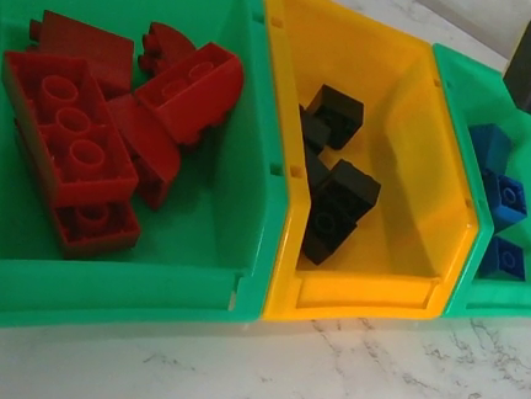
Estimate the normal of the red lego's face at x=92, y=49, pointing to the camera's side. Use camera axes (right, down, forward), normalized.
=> [0.36, -0.47, -0.80]
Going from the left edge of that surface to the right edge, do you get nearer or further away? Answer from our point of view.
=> Further away.
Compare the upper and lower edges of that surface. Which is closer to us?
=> Lower.
